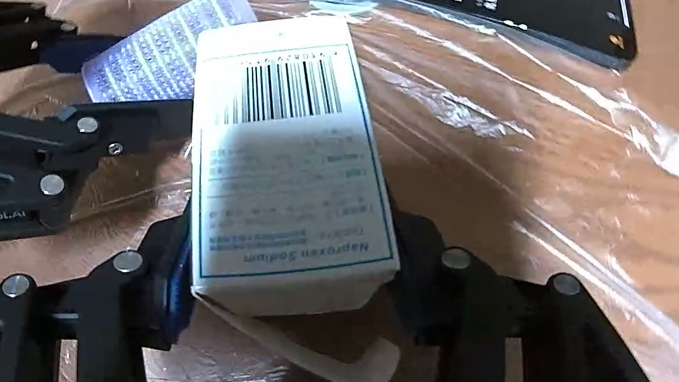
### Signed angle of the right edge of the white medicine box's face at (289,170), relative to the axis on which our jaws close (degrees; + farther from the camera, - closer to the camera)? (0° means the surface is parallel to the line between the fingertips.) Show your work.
Normal (right, down, forward): (0.04, -0.32, -0.95)
Line between the fingertips: (0.99, -0.01, 0.12)
Result: -4

